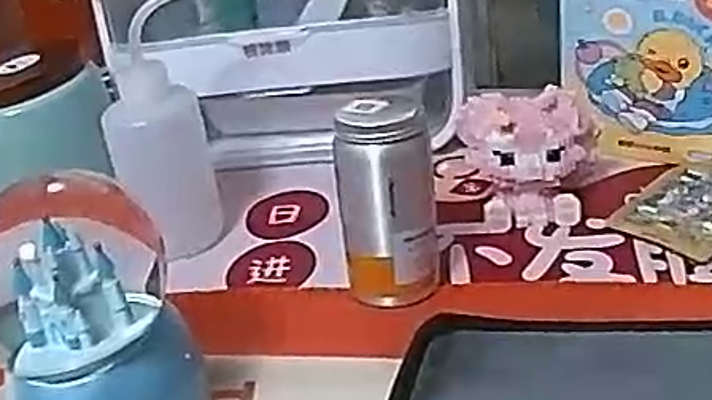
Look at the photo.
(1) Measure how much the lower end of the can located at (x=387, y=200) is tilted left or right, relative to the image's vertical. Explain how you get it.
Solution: Ends: lower (x=398, y=304); upper (x=377, y=95)
Result: 6 deg right
